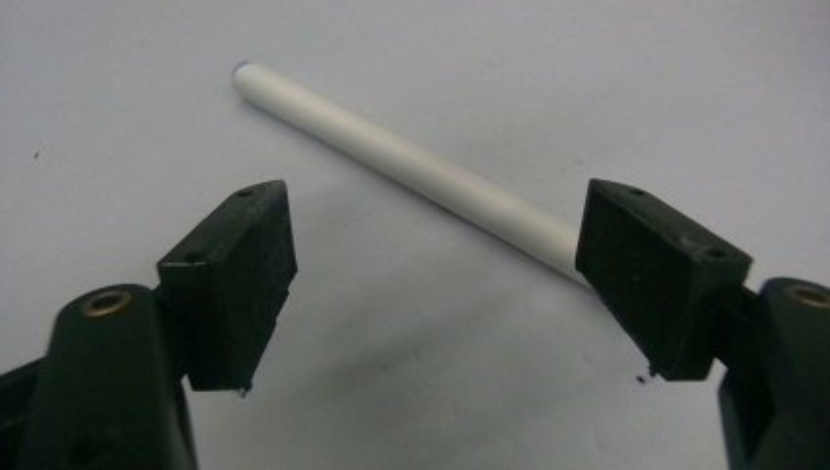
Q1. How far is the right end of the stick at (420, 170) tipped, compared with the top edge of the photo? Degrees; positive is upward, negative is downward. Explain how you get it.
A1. Ends: right (595, 264); left (235, 70)
Result: -28

